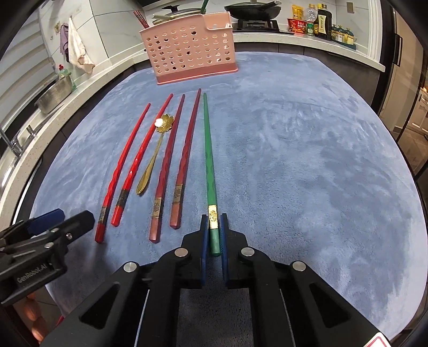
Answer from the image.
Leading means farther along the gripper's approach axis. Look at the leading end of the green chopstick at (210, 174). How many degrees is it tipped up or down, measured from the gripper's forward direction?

Up by 39°.

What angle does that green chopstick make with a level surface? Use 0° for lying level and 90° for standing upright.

1°.

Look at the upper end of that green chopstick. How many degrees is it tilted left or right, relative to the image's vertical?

Left by 4°.

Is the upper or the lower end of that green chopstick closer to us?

The lower end.

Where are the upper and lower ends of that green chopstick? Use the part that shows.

(205, 92) and (216, 256)

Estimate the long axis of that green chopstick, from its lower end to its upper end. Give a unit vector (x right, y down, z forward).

(-0.07, -0.78, 0.62)

